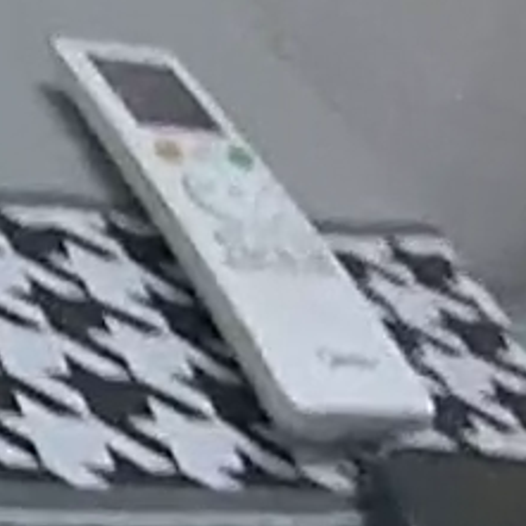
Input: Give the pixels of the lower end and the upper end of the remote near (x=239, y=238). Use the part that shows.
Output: (x=385, y=466) and (x=75, y=22)
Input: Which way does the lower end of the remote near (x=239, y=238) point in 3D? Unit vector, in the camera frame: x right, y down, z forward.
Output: [0.43, 0.56, -0.71]
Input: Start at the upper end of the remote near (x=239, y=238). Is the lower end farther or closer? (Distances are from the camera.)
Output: Closer
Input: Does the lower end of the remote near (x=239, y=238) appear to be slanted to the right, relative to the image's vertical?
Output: Yep
